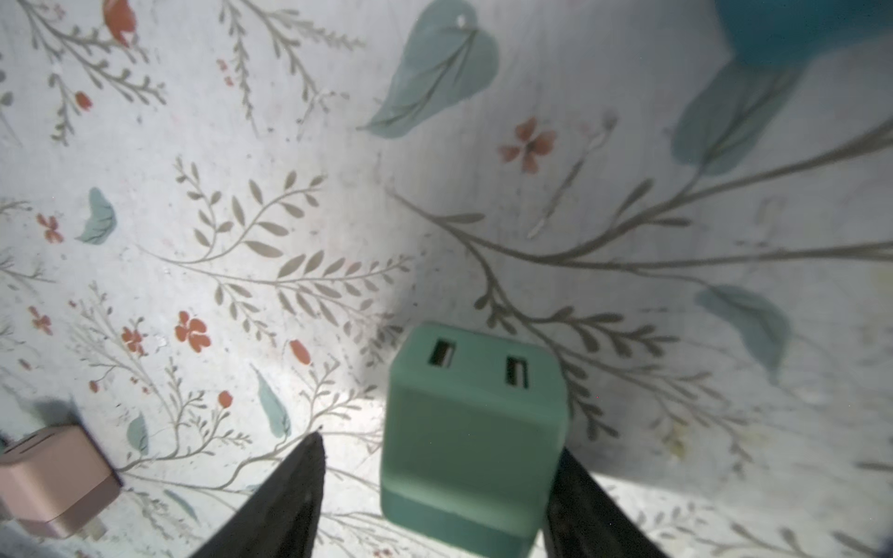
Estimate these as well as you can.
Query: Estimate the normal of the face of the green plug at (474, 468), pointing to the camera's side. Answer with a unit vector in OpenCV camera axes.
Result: (-0.17, 0.27, -0.95)
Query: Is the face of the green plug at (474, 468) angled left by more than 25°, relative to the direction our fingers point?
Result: no
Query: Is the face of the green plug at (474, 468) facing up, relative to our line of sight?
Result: no
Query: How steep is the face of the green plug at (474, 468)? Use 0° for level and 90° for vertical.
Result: 6°
